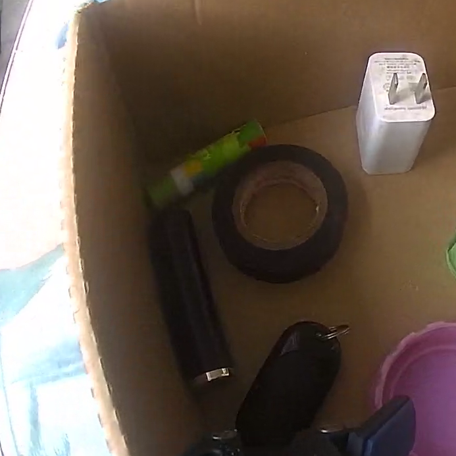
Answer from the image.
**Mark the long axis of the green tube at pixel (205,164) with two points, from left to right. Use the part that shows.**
(150,205) and (262,127)

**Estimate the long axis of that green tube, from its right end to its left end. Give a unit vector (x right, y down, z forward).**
[-0.81, 0.57, -0.11]

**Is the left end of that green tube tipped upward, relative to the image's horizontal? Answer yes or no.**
No

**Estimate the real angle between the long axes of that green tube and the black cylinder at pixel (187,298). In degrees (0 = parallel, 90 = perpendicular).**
70 degrees

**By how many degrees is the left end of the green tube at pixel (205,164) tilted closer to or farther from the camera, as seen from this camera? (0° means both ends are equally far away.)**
8 degrees closer

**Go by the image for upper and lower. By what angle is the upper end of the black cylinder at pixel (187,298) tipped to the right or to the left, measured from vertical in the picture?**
14 degrees left

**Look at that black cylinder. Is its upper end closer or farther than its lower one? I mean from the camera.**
Farther

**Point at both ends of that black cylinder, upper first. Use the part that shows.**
(168,209) and (213,385)

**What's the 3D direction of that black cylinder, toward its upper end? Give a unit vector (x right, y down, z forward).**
[-0.24, -0.86, 0.44]

